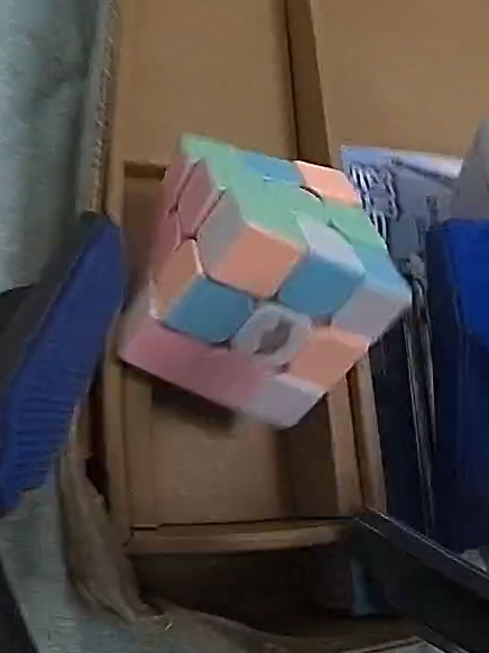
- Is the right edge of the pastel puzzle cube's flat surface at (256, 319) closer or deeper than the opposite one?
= deeper
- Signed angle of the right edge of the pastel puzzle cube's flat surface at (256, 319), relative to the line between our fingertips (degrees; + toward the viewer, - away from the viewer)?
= -12
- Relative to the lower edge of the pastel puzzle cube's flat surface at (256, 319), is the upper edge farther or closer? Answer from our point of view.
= closer
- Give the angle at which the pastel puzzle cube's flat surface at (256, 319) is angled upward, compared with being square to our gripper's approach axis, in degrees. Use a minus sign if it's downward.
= -1
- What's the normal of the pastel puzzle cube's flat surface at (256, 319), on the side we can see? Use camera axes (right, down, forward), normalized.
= (0.12, 0.64, -0.76)
